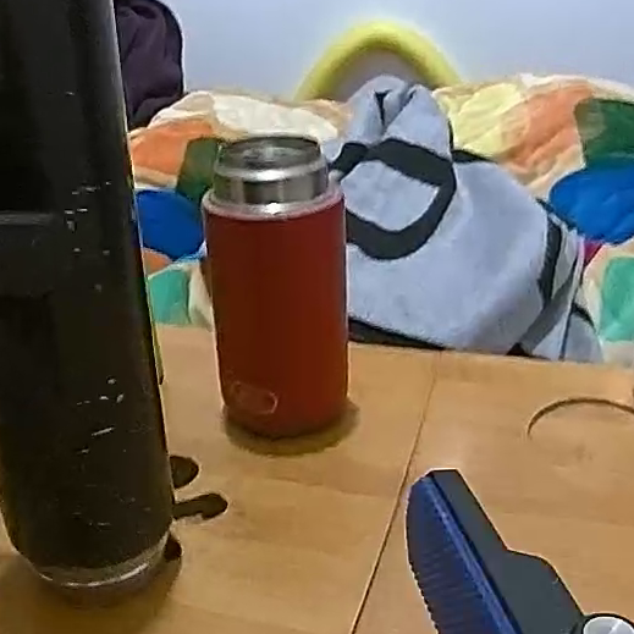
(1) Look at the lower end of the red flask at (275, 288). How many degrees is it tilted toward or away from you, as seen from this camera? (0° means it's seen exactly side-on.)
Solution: away by 22 degrees
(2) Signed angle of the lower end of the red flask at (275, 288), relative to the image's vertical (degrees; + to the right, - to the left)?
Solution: 3
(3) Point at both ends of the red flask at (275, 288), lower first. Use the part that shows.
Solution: (282, 441) and (266, 135)
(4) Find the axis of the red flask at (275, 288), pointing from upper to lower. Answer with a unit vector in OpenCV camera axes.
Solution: (0.03, 0.92, 0.40)
